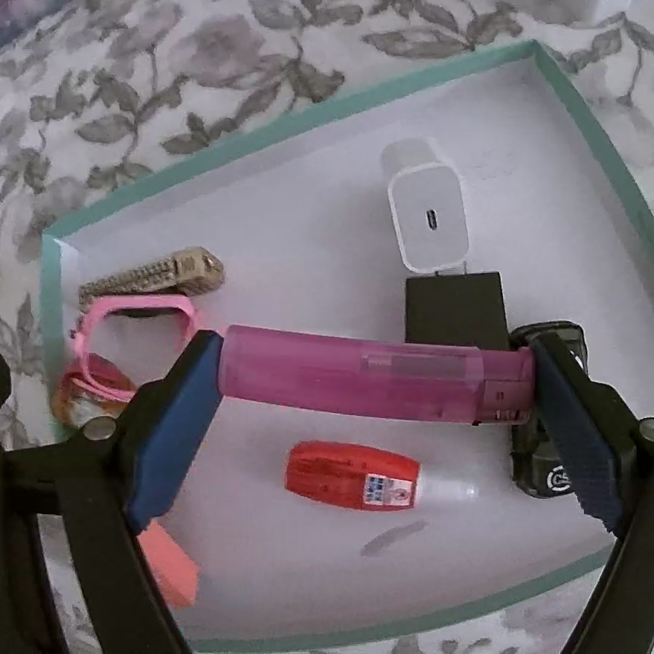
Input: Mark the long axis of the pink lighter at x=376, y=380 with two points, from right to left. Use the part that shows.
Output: x=533, y=388 and x=220, y=359
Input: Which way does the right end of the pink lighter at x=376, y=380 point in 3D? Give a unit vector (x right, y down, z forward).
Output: [0.98, 0.11, -0.14]
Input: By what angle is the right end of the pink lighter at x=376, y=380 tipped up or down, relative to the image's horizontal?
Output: down by 5 deg
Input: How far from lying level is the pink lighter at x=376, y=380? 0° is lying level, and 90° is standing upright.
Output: 6 deg
